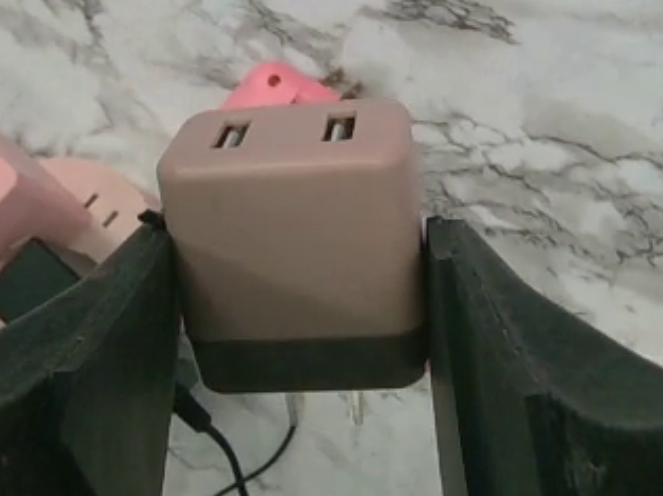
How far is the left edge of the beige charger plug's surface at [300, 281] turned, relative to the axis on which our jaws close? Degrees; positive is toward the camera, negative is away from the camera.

-4

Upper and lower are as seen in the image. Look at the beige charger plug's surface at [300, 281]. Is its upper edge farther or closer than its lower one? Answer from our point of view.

Closer.

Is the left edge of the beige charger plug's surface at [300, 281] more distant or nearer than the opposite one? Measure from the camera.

More distant.

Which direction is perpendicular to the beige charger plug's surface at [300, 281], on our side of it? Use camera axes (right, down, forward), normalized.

x=-0.10, y=0.50, z=-0.86

